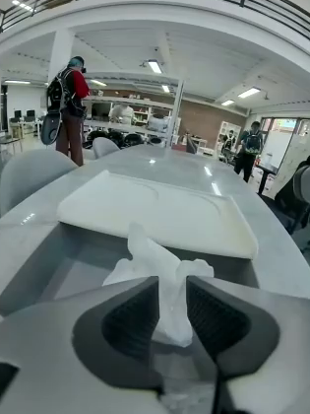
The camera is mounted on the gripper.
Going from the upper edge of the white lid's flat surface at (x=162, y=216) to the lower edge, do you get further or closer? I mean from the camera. closer
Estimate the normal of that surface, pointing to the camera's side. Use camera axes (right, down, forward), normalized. (0.13, -0.82, -0.55)
